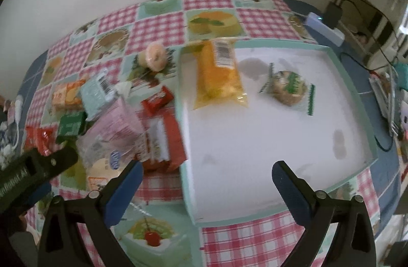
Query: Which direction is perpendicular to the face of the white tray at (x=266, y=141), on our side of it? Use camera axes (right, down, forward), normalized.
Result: (-0.06, -0.31, -0.95)
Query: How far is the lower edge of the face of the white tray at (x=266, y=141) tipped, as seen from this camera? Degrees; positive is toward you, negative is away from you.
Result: 16
